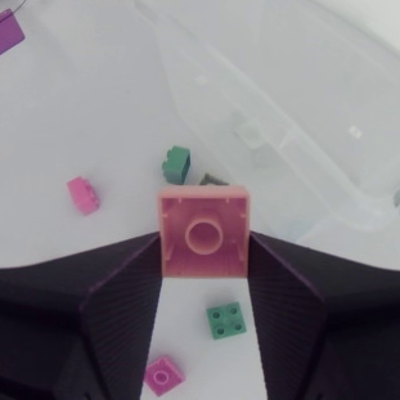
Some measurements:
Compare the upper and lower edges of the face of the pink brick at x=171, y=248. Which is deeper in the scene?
lower

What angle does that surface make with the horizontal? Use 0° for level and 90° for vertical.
34°

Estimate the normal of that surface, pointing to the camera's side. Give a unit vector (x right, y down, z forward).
x=-0.06, y=0.18, z=-0.98

